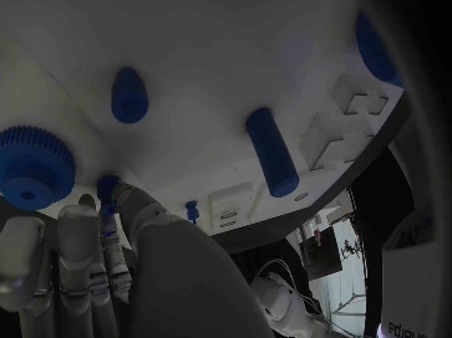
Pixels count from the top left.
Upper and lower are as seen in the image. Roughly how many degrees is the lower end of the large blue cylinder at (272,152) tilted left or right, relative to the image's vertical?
23° right
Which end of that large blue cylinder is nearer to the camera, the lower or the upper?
lower
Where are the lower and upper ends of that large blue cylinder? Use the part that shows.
(288,194) and (254,112)
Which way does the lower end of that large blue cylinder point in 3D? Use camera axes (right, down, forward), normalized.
[0.33, 0.84, -0.44]
